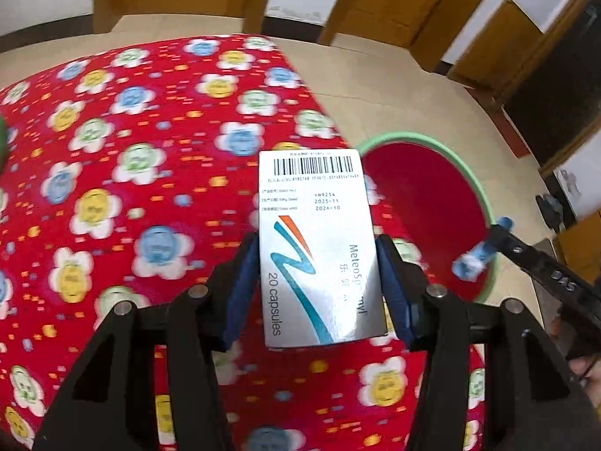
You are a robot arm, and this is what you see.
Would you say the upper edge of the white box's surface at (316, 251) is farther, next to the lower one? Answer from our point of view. Yes.
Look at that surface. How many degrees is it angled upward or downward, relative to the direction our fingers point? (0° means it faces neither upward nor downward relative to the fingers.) 42° upward.
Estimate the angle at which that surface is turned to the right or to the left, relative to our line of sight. 6° to the right.
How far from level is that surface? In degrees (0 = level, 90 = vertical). 16°.
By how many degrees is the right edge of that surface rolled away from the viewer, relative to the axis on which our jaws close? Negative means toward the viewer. 6
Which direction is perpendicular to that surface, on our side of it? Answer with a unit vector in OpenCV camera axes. (0.04, -0.26, -0.96)
